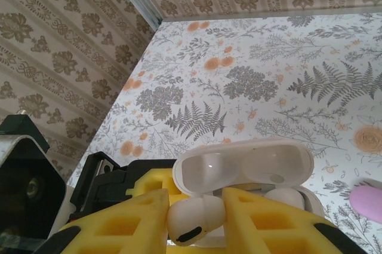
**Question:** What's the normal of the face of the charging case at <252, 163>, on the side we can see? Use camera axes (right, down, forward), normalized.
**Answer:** x=-0.13, y=0.23, z=-0.96

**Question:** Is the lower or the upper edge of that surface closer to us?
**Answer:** The upper edge

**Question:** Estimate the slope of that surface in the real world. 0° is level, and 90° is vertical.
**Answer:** 44 deg

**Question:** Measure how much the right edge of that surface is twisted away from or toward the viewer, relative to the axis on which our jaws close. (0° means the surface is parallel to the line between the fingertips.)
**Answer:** Toward the viewer by 7 deg

